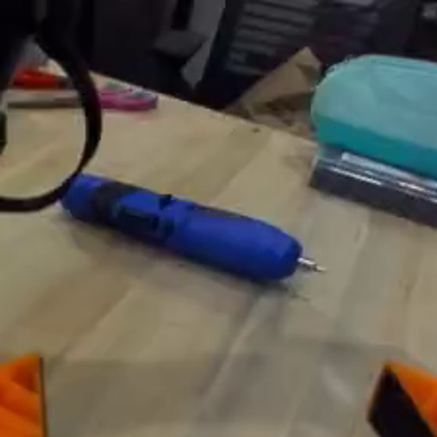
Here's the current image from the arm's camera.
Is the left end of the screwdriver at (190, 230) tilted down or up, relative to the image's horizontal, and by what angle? up by 18 degrees
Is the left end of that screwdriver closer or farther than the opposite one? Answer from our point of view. farther
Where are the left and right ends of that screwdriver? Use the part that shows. (65, 188) and (321, 274)
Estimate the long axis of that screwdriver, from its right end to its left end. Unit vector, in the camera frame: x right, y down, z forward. [-0.94, -0.33, 0.11]
